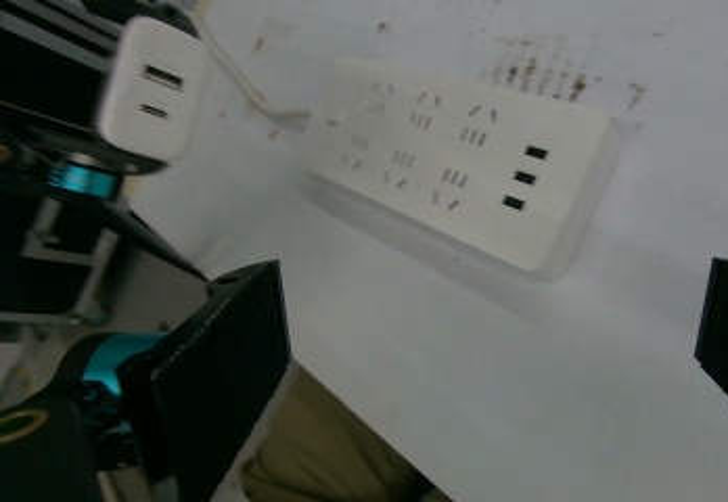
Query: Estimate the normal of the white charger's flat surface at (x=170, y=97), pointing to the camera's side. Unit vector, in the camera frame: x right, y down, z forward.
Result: (0.52, 0.16, -0.84)
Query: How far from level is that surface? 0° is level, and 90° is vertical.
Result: 77°.
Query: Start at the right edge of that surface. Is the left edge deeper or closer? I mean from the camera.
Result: Closer.
